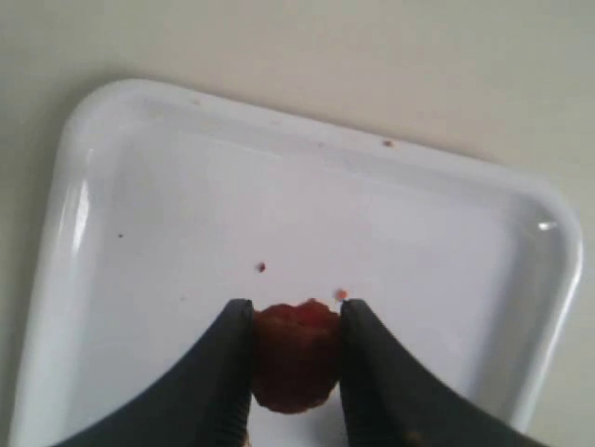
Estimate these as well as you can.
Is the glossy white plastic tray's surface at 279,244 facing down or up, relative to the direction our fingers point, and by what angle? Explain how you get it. Normal (right, down, forward): x=-0.11, y=0.16, z=-0.98
Fingers: x=-0.01, y=-0.39, z=0.92
Result: Up by 13 degrees.
